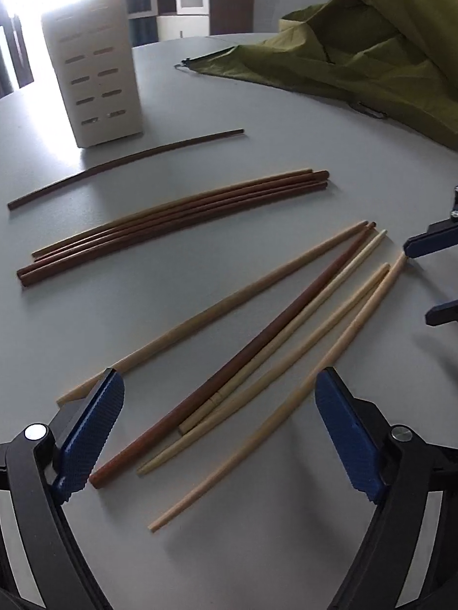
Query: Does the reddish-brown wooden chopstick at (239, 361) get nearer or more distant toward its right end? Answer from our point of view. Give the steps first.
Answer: Ends: right (375, 224); left (91, 483)
Axis, left to right (right, down, forward): (0.71, -0.58, 0.41)
Result: more distant
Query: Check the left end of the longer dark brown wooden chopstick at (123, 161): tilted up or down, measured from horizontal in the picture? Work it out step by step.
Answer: Ends: left (8, 207); right (244, 131)
Result: down
